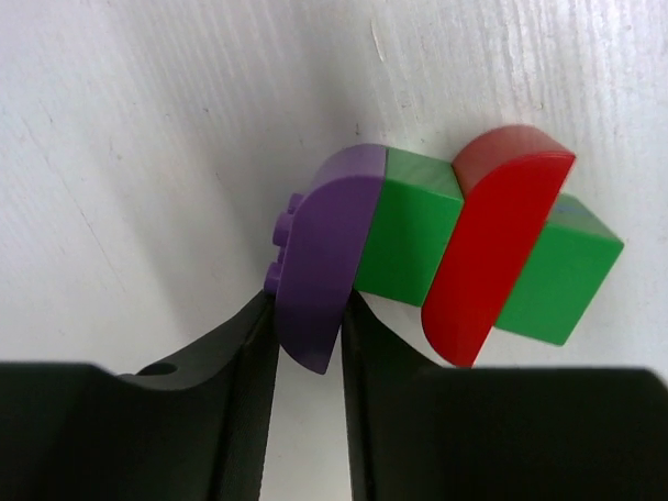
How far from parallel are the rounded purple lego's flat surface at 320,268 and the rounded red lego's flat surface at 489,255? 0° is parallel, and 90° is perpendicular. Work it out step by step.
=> Normal (right, down, forward): (-0.10, 0.51, -0.85)
Other normal: (-0.13, 0.47, -0.87)
Result: 4 degrees
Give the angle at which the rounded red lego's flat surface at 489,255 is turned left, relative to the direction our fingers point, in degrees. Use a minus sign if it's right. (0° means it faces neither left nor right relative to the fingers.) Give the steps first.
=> Normal (right, down, forward): (-0.13, 0.47, -0.87)
Fingers: (0.00, -0.79, 0.62)
Result: 9
